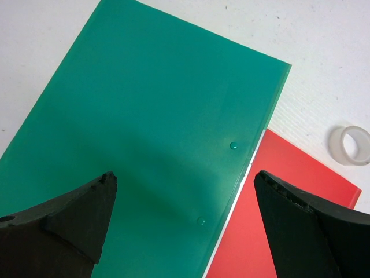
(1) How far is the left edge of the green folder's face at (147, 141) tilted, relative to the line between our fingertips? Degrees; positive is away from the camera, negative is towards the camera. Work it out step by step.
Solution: Normal (right, down, forward): (0.01, -0.15, -0.99)
Line between the fingertips: (1.00, -0.01, -0.01)
Result: -1
